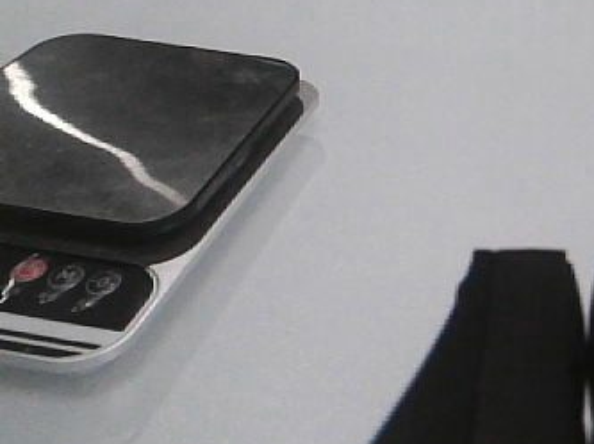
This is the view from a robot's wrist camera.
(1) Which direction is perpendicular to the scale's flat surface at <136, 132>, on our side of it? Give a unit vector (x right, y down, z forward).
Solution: [-0.07, -0.79, -0.61]
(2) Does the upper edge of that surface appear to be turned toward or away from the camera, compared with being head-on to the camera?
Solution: away from the camera
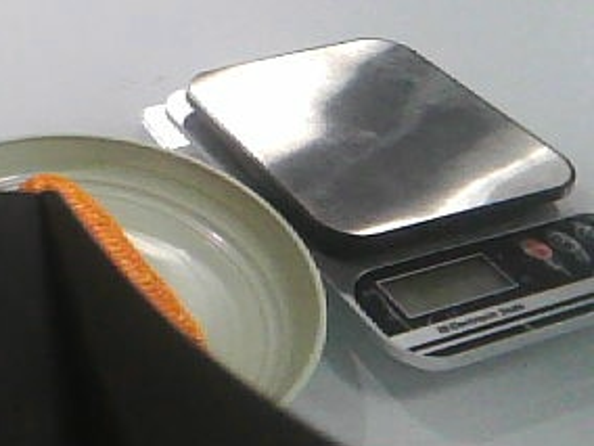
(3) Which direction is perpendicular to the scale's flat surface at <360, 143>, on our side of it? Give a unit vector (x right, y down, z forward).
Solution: [0.15, -0.77, -0.62]
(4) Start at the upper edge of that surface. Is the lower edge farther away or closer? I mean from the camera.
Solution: closer
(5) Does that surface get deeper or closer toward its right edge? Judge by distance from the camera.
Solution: deeper
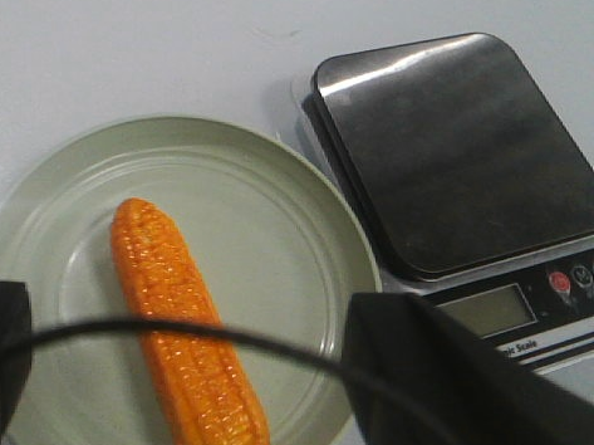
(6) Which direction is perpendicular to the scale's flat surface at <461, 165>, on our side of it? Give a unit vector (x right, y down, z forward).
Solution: [0.26, -0.43, -0.87]
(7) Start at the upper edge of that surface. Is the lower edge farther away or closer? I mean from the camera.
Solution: closer
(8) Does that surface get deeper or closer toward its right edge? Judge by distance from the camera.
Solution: deeper
